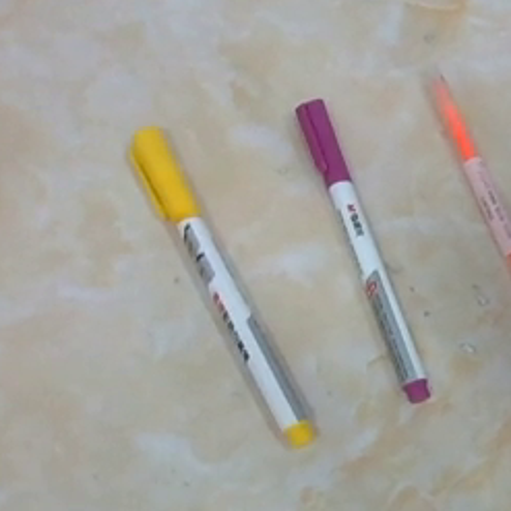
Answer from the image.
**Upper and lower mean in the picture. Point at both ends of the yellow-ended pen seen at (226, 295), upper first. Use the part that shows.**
(137, 130) and (306, 444)

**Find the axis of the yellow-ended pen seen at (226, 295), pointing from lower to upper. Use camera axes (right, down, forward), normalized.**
x=-0.40, y=-0.83, z=0.39

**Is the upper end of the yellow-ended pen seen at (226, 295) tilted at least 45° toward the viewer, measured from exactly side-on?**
no

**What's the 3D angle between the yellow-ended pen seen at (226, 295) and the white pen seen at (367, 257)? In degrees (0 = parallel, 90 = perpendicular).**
8°

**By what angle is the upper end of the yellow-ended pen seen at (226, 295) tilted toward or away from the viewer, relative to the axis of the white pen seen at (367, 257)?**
0°

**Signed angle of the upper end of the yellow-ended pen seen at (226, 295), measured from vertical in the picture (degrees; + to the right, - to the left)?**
-28

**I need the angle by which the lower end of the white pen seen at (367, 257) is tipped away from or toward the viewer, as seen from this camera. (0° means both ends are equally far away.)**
22° toward

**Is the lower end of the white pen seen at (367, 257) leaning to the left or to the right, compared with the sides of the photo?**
right

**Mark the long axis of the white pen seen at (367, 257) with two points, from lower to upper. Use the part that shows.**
(422, 401) and (308, 102)

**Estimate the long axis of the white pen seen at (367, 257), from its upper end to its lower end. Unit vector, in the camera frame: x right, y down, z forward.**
x=0.27, y=0.88, z=-0.40

